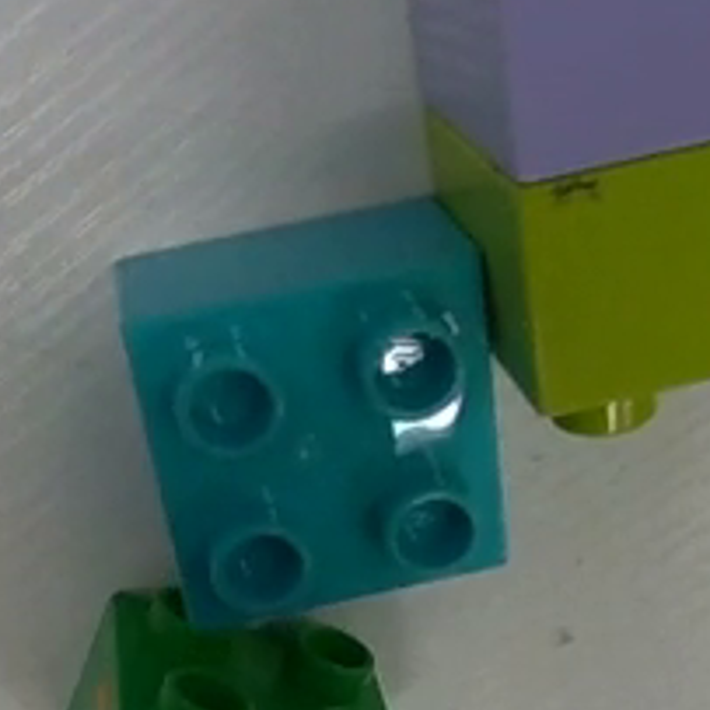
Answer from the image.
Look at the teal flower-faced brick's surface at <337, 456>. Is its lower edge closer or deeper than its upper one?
Deeper.
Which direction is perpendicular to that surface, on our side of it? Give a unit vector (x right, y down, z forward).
x=0.14, y=0.32, z=-0.94
